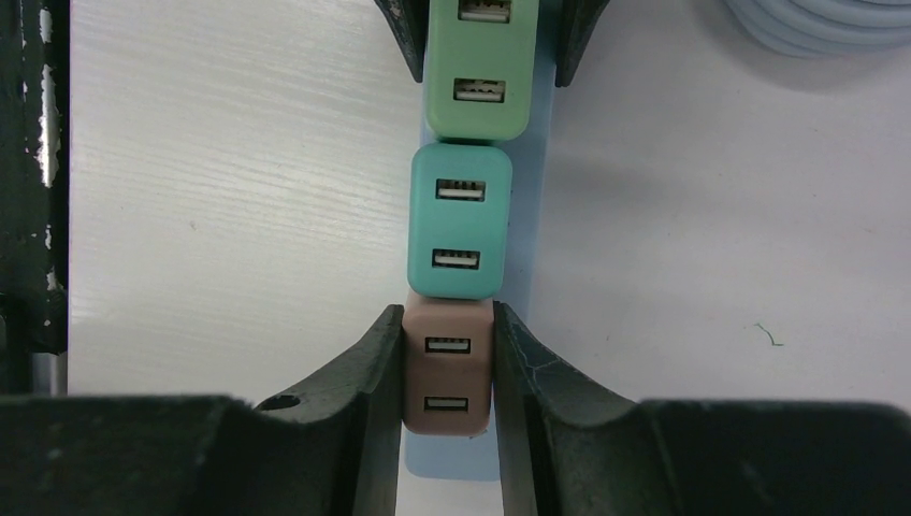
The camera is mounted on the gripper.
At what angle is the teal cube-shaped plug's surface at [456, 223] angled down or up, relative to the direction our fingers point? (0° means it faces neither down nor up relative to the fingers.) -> up by 40 degrees
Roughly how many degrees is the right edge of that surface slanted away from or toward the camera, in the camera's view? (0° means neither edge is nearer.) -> away from the camera by 1 degree
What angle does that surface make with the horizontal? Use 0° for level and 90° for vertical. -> 3 degrees
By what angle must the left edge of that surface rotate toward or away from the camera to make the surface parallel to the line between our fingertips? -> turn it away from the camera by 1 degree
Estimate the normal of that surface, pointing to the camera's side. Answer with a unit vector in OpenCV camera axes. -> (0.01, 0.18, -0.98)
